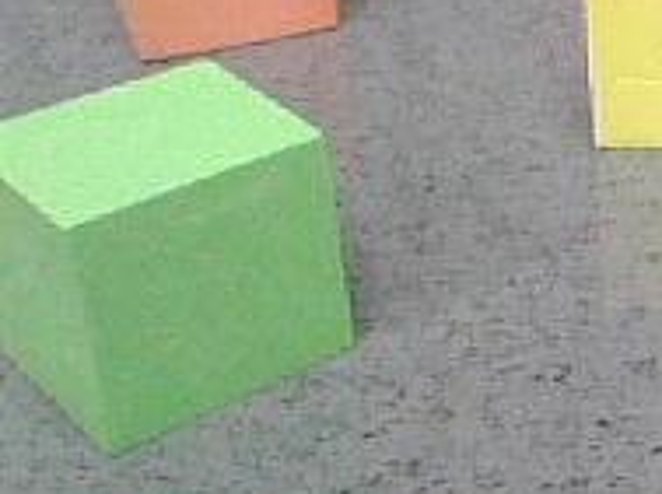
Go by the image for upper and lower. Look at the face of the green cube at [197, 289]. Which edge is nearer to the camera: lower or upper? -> Upper
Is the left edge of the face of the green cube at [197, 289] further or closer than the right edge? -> Closer
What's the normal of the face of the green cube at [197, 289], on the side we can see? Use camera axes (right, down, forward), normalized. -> (0.48, 0.39, -0.79)
